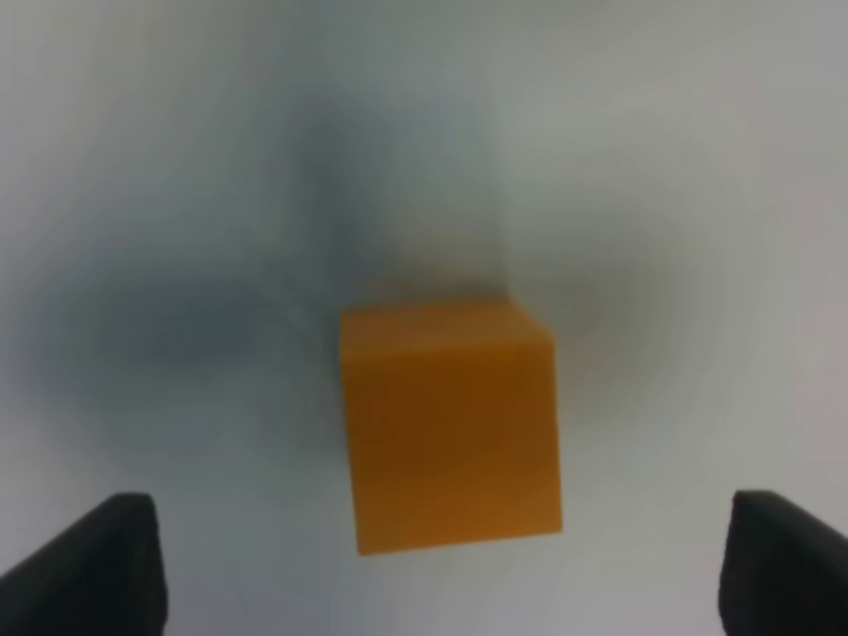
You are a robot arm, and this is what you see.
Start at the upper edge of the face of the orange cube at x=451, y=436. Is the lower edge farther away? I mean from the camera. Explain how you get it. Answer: Normal (right, down, forward): (0.16, 0.18, -0.97)
Result: Yes
